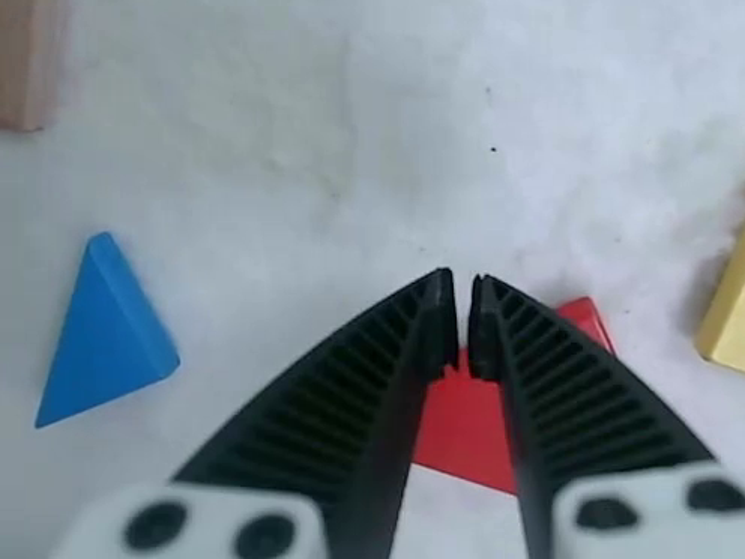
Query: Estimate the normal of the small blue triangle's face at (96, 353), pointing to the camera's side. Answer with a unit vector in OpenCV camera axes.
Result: (-0.17, 0.35, -0.92)
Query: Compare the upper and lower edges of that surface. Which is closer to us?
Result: The upper edge.
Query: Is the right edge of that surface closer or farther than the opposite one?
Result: Closer.
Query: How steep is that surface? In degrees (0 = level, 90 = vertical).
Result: 2 degrees.
